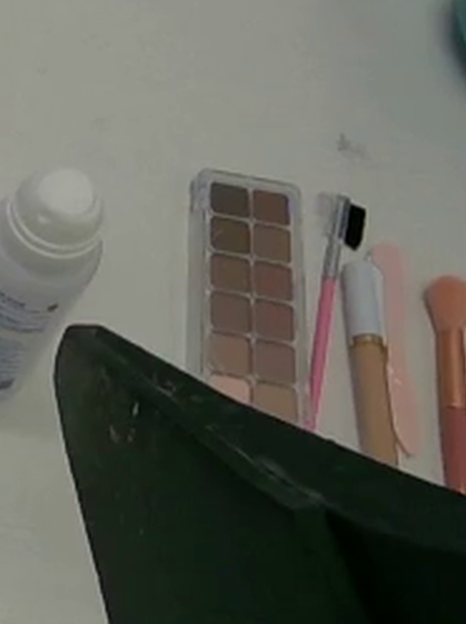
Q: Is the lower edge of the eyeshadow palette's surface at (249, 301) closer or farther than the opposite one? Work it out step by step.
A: Normal (right, down, forward): (0.37, -0.39, -0.84)
Result: closer
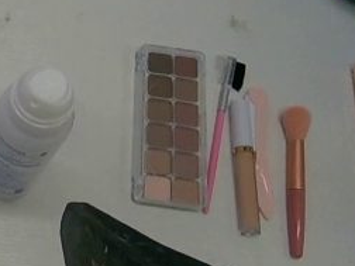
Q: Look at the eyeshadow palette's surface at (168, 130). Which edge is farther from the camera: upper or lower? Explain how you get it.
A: Normal (right, down, forward): (0.38, -0.34, -0.86)
Result: the upper edge
